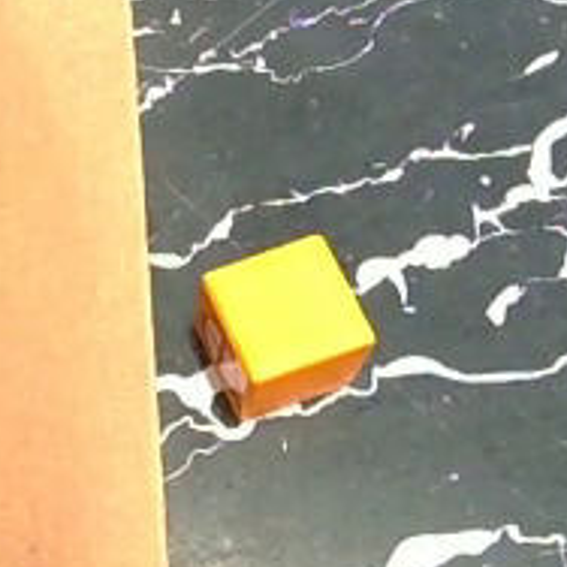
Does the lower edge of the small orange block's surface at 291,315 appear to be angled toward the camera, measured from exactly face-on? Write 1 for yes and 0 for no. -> 1
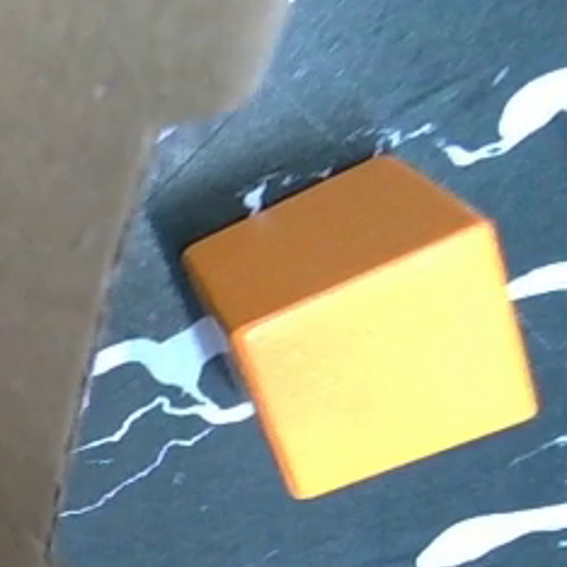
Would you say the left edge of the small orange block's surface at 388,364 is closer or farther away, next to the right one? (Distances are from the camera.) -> closer
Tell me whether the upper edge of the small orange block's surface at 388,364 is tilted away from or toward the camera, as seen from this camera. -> toward
